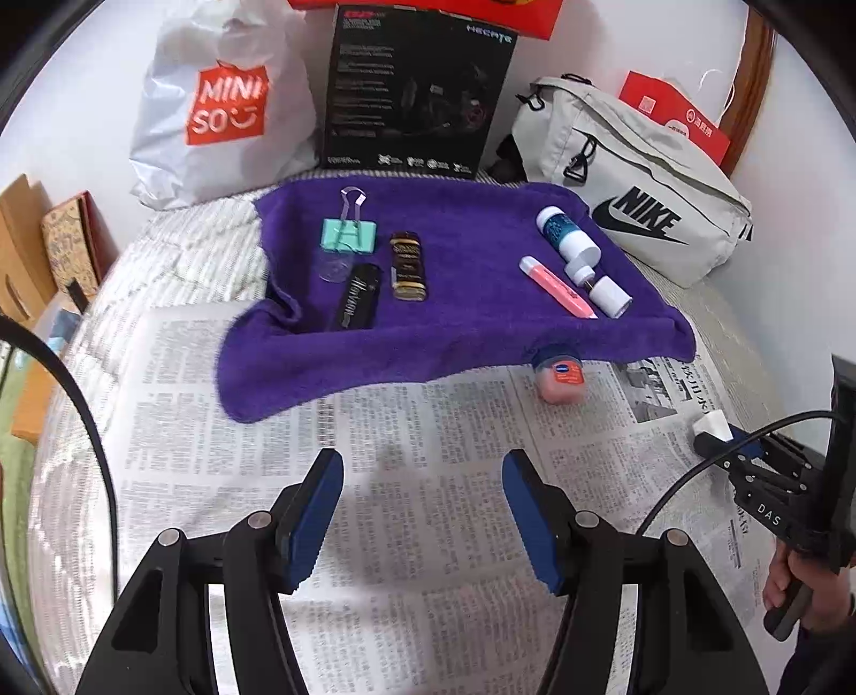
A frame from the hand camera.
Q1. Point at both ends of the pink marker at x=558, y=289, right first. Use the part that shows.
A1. x=594, y=321 and x=521, y=258

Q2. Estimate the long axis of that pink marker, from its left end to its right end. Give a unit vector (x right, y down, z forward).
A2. x=0.65, y=0.67, z=-0.36

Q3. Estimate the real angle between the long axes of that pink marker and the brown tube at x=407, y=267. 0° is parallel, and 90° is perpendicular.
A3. 36 deg

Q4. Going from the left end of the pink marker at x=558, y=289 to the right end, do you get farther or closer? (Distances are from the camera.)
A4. closer

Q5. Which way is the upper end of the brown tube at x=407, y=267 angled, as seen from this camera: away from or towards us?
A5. away from us

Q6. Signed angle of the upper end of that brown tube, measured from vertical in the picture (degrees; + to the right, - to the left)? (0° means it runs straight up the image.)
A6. -6

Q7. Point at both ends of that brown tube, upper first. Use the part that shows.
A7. x=404, y=231 and x=411, y=303

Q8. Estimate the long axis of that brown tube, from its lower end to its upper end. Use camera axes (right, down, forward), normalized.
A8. x=-0.10, y=-0.80, z=0.59

